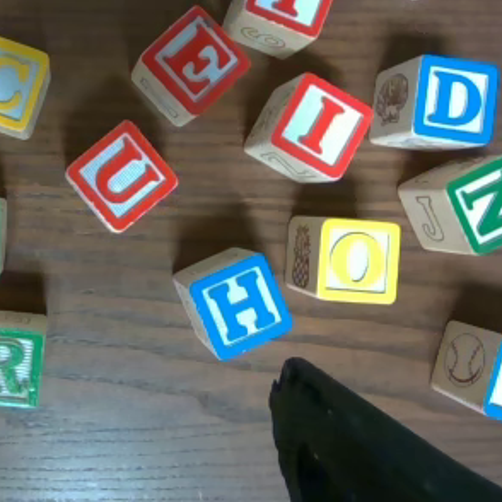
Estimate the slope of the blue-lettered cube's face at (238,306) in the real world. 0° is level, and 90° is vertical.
1°

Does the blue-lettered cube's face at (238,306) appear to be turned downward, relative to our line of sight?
yes

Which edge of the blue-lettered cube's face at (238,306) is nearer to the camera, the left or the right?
the left edge

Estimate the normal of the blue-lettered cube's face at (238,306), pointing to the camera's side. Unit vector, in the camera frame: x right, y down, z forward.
[0.31, 0.07, -0.95]

